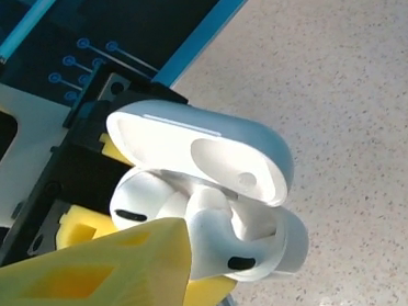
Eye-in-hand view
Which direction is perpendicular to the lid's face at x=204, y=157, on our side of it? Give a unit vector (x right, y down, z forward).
[-0.55, 0.58, -0.60]
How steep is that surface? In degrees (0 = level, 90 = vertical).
52°.
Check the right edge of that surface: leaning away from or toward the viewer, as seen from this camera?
Toward.
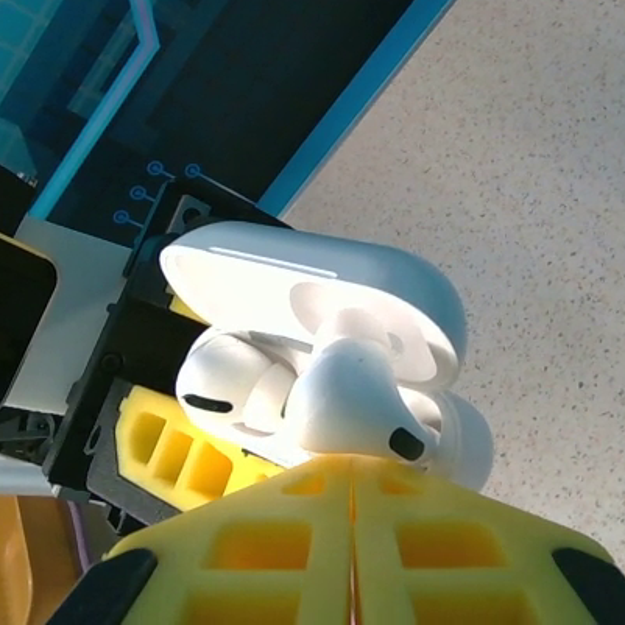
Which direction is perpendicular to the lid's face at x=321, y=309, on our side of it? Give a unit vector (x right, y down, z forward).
[-0.47, 0.71, -0.52]
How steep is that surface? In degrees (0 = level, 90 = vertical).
62°.
